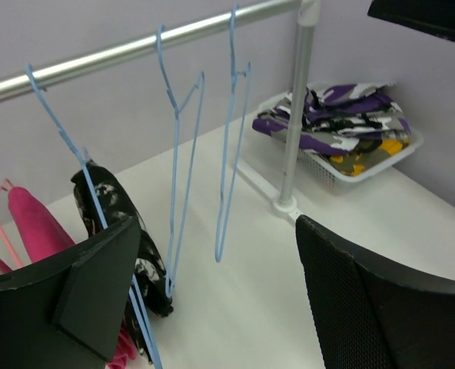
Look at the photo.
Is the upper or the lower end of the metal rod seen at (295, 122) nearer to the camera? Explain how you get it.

Ends: upper (307, 26); lower (284, 207)
Axis, lower to upper (right, down, forward): [-0.07, -0.64, -0.77]
Result: the upper end

